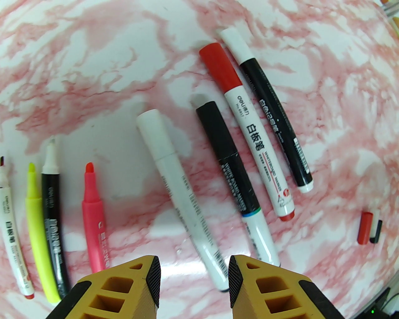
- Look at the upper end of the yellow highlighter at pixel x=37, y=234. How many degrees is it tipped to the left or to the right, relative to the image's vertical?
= 9° left
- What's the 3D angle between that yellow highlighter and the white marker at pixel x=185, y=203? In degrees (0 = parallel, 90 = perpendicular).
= 24°
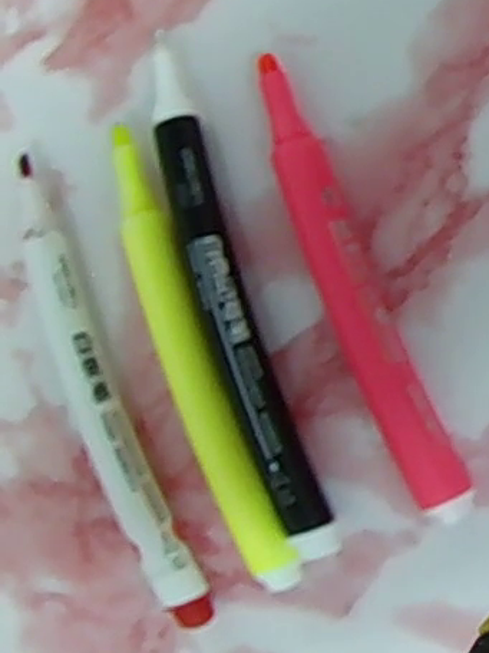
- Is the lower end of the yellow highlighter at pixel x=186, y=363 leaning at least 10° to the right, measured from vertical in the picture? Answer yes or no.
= yes
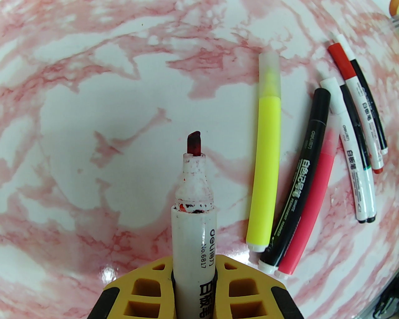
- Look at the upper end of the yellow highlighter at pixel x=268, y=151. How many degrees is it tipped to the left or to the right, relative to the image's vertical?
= 4° right
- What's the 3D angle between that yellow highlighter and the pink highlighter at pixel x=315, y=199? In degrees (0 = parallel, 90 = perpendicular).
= 18°
